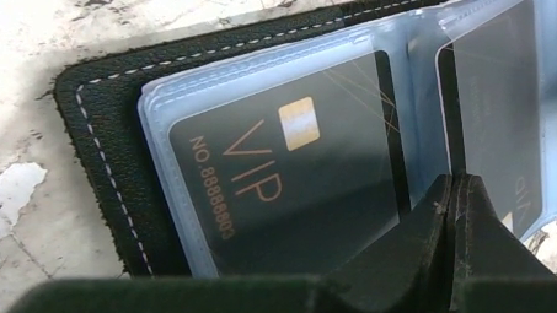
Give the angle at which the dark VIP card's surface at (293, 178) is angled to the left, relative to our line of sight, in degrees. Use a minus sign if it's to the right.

-30

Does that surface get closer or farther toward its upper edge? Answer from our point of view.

Closer.

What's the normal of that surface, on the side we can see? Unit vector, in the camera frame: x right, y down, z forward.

x=0.45, y=0.24, z=-0.86

